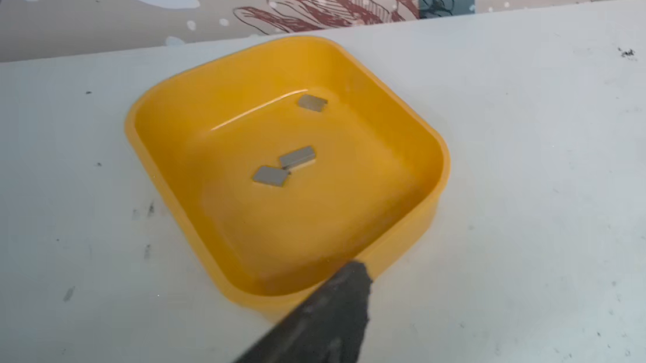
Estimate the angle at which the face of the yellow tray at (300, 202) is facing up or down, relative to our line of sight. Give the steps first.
Normal (right, down, forward): (-0.16, -0.60, -0.78)
Result: Up by 36°.
